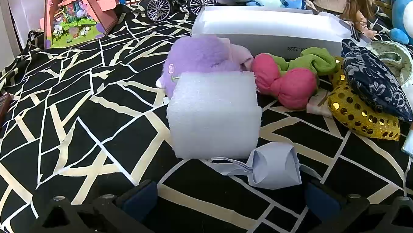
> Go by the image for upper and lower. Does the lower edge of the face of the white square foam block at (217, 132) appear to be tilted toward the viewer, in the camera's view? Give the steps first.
Normal (right, down, forward): x=-0.08, y=0.56, z=-0.83
Result: Nope
